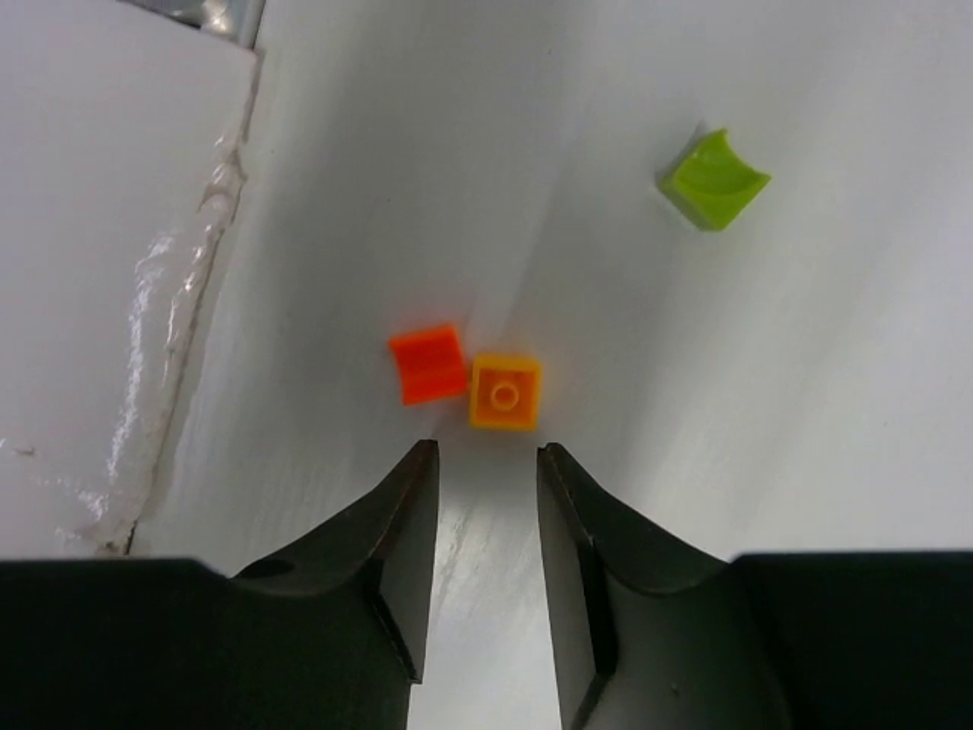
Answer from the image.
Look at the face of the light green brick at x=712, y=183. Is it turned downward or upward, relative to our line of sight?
Up.
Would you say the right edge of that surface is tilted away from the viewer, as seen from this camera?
Yes.
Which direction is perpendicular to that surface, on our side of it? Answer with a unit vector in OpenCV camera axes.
[0.07, -0.10, -0.99]
